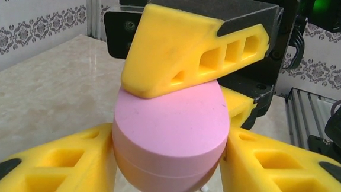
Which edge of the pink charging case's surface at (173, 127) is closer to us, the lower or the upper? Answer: lower
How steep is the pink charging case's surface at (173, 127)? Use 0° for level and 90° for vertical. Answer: 6°
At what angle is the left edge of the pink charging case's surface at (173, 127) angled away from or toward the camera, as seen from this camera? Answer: toward by 7°
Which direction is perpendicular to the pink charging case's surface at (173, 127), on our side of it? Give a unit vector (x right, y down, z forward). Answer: [0.09, -0.74, -0.66]
